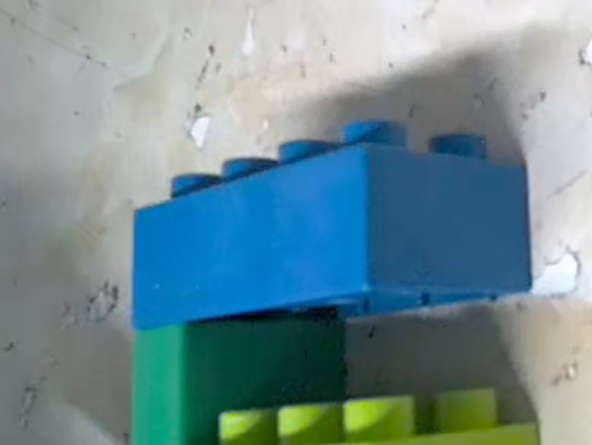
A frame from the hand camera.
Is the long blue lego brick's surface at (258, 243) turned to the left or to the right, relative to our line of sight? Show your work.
Normal (right, down, forward): (-0.81, -0.05, -0.59)
Result: Left
